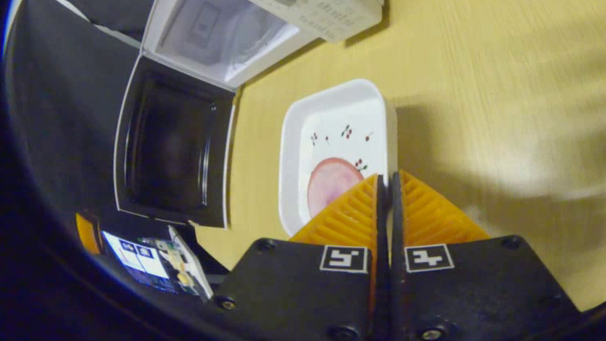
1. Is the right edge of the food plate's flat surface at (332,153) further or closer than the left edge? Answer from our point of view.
closer
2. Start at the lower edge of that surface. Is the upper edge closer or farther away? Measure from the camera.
farther away
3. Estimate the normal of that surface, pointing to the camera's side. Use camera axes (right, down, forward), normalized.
(-0.80, -0.07, -0.59)
